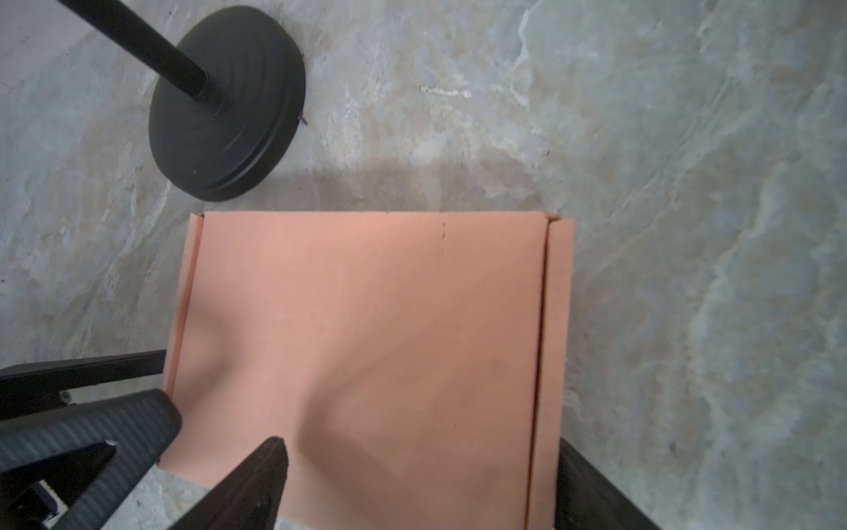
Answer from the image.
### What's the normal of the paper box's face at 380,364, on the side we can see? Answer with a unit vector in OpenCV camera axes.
[-0.26, -0.20, -0.95]

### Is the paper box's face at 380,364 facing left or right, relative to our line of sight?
Left.

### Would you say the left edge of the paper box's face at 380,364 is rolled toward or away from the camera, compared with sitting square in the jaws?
Away.

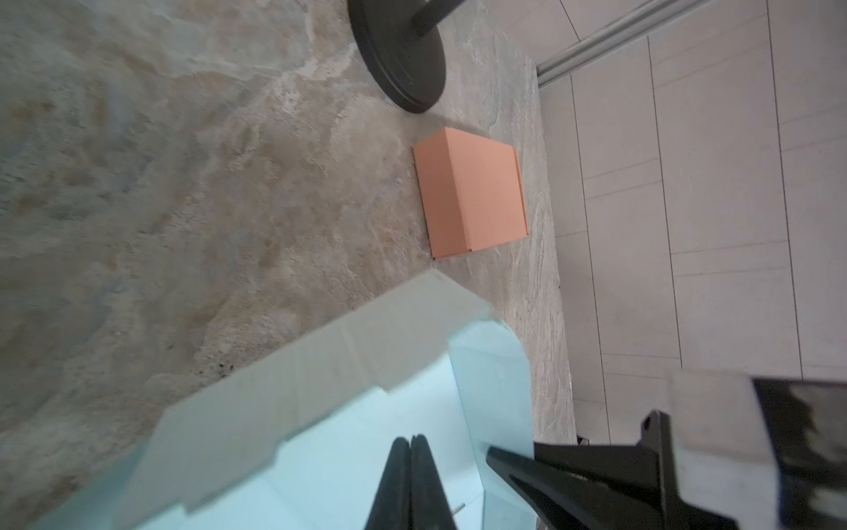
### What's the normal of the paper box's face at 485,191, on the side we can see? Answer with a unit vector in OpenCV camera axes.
[0.76, -0.12, -0.63]

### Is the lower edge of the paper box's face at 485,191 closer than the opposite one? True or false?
True.

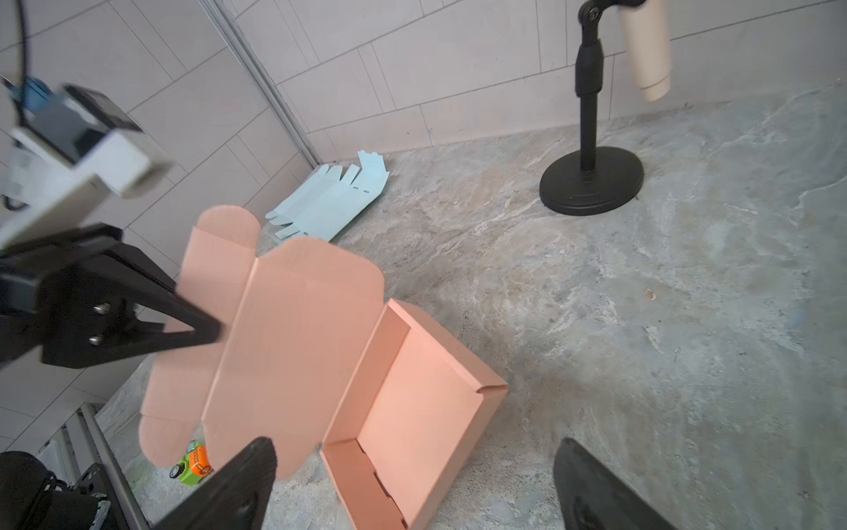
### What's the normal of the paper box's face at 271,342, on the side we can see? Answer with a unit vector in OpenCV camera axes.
[0.29, 0.25, -0.92]

